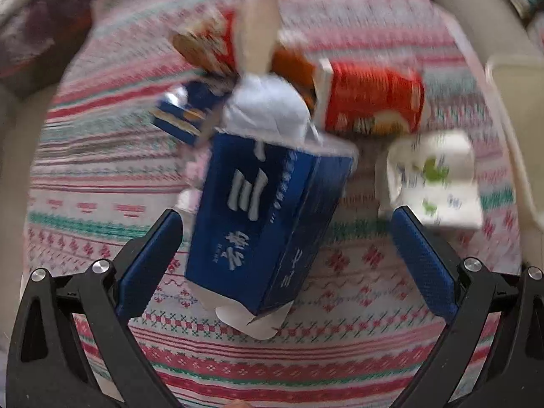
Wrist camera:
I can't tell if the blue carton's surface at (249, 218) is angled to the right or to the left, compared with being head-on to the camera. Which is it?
left

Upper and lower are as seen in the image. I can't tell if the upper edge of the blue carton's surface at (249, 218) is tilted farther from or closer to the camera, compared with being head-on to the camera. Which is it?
closer

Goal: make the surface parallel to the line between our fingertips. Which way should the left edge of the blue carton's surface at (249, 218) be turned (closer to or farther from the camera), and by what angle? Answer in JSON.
{"turn": "closer", "degrees": 16}

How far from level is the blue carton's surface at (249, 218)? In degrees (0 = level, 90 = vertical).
22°

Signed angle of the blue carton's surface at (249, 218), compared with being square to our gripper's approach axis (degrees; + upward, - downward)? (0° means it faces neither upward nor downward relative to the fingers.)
18

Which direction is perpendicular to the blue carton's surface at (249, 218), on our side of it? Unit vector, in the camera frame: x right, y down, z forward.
(-0.32, 0.18, -0.93)

